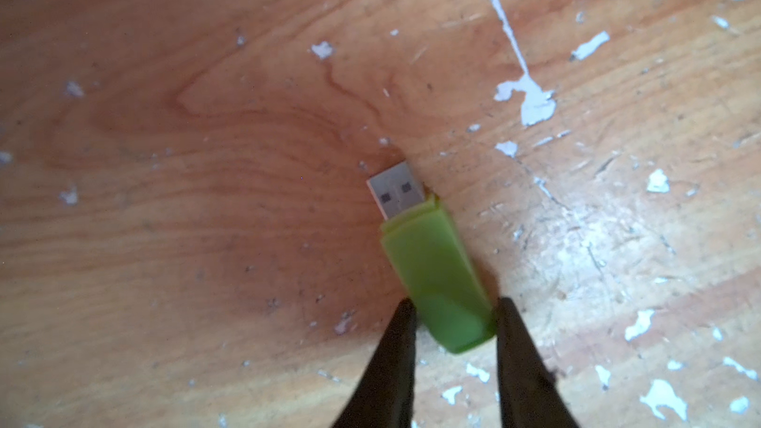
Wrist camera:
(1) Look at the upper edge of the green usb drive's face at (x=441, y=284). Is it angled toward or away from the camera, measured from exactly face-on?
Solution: toward the camera
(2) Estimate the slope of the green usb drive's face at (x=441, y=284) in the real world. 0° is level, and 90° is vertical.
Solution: 3 degrees
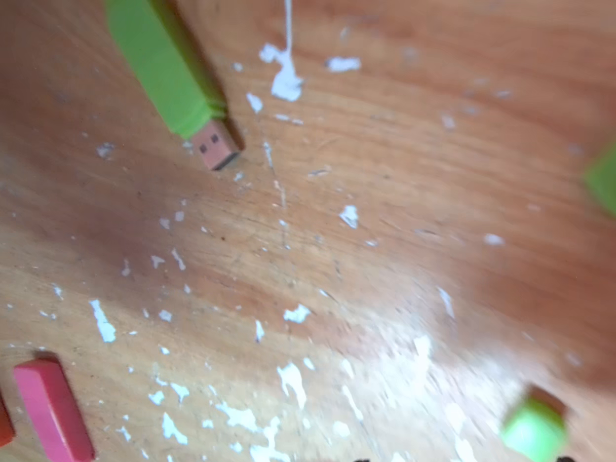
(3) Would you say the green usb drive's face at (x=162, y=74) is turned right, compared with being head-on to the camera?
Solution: no
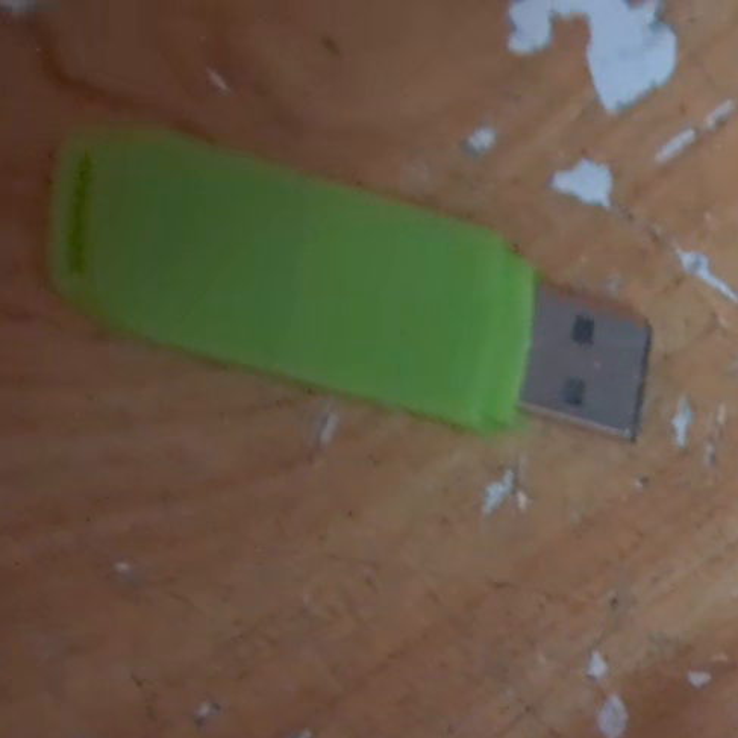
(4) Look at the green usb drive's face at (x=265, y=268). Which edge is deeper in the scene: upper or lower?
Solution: the upper edge
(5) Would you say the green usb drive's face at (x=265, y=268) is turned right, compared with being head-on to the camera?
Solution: no
